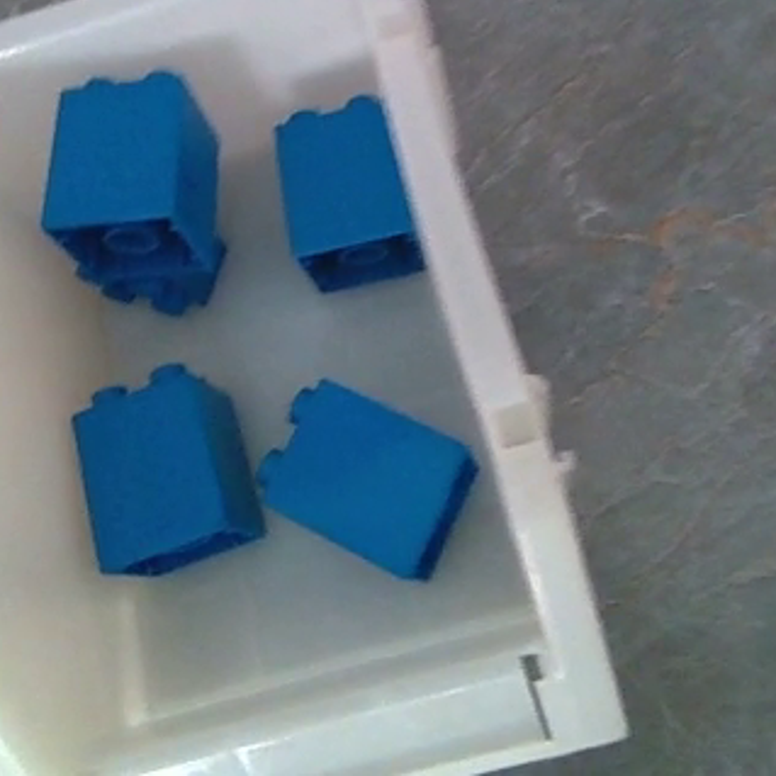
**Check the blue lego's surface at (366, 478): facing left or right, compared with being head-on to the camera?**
left

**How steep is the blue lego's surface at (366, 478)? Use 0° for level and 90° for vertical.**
1 deg

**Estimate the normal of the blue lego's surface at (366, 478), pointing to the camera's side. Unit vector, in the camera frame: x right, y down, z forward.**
(-0.17, -0.19, -0.97)

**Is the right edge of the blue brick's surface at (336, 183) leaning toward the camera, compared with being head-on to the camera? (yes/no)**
yes

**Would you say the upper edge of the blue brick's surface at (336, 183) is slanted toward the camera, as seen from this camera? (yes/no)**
no

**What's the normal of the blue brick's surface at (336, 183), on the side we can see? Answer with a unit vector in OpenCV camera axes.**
(-0.18, -0.21, -0.96)

